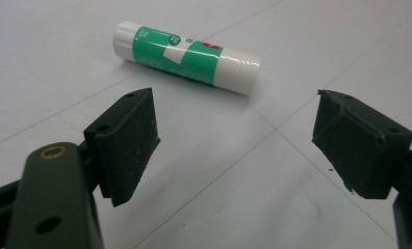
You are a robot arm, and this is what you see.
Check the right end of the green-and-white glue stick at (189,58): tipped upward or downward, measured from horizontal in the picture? down
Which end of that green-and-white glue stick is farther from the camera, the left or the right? left
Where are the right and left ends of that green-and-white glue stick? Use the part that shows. (255,78) and (114,35)
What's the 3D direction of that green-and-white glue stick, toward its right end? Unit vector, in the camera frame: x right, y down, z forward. (0.94, 0.31, -0.12)
